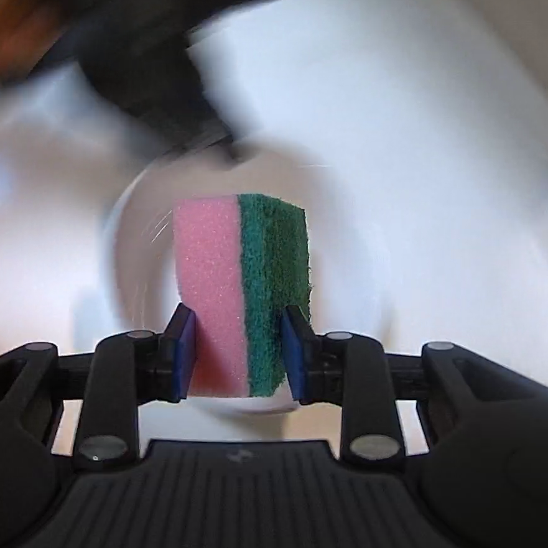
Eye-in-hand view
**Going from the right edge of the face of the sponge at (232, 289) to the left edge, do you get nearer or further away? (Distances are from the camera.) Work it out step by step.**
Normal (right, down, forward): x=-0.08, y=0.02, z=-1.00
Result: further away

